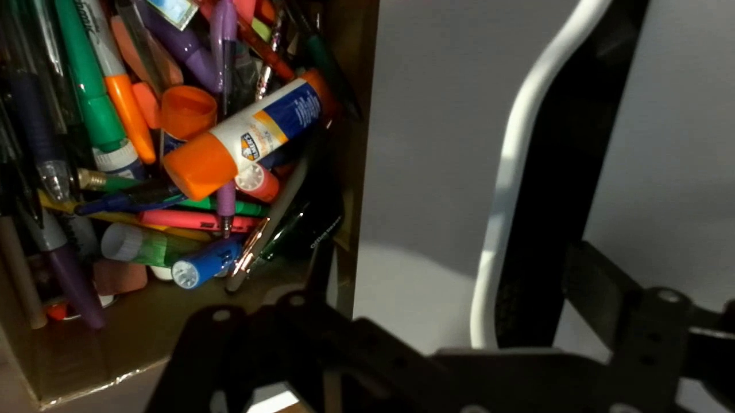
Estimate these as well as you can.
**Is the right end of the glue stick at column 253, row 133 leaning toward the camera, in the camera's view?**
no

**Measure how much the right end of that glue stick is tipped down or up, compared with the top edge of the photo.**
up by 33°

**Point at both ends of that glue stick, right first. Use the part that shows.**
column 326, row 85 and column 175, row 183

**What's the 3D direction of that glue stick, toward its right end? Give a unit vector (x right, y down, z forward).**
x=0.68, y=-0.59, z=0.43

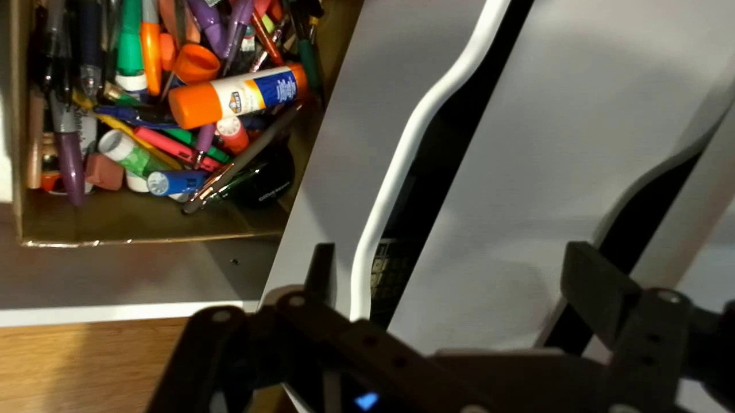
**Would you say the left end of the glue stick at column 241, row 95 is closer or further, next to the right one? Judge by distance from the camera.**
closer

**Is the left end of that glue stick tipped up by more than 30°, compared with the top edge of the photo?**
no

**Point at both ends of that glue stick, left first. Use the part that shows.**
column 172, row 113 and column 306, row 78

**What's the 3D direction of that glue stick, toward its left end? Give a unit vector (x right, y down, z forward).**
x=-0.76, y=0.38, z=-0.52

